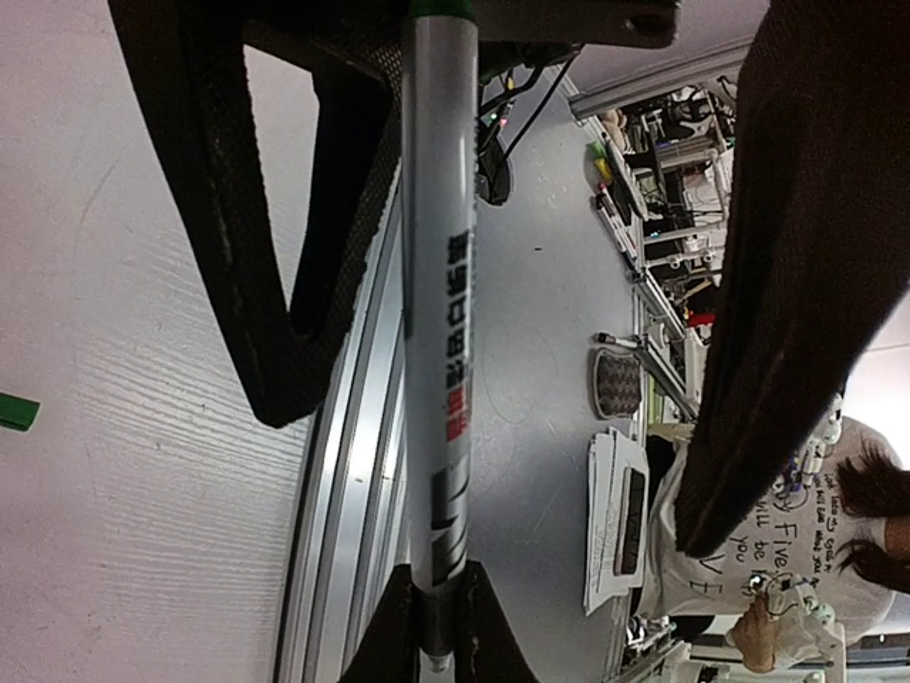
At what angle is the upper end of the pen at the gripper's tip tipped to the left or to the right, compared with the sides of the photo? 0°
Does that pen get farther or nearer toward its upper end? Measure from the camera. Nearer
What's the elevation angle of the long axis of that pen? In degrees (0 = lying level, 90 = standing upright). 19°
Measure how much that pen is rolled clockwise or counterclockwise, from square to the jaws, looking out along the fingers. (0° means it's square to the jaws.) 1° clockwise
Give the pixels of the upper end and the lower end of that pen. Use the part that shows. 441,0 and 436,672
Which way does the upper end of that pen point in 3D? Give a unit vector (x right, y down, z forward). x=0.02, y=-0.95, z=-0.32
